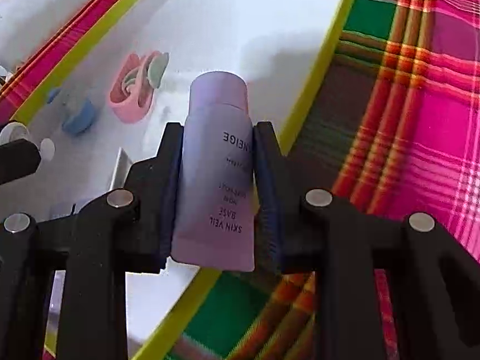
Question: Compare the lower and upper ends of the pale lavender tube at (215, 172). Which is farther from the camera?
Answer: upper

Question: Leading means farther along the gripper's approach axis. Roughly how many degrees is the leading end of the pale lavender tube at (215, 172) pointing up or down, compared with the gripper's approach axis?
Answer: 33 degrees up

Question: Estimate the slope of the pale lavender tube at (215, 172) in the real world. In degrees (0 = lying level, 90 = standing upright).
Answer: 4 degrees

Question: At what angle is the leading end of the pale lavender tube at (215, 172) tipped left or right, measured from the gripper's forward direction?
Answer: 1 degree right

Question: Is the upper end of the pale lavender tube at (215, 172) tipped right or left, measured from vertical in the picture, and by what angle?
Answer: 1 degree right

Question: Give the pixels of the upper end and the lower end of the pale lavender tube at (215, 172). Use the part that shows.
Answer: (217, 71) and (214, 271)

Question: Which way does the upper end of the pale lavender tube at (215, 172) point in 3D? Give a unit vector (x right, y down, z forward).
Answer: (-0.02, -0.94, 0.33)

